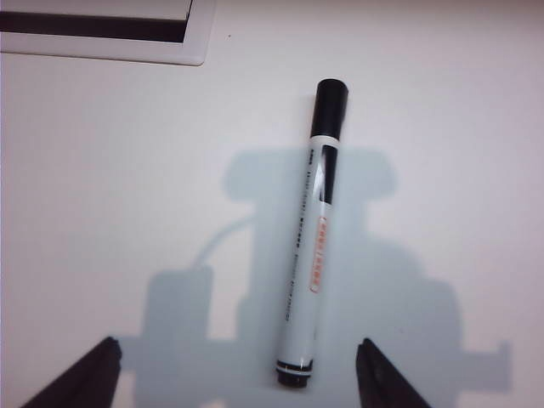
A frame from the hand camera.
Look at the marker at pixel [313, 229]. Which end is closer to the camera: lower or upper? the lower end
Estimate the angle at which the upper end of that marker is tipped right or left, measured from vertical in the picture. 7° right
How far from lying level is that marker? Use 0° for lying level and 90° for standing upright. 1°
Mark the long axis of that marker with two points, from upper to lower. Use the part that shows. [332, 79] and [292, 387]
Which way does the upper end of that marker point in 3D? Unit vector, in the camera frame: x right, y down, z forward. [0.15, -0.97, 0.21]
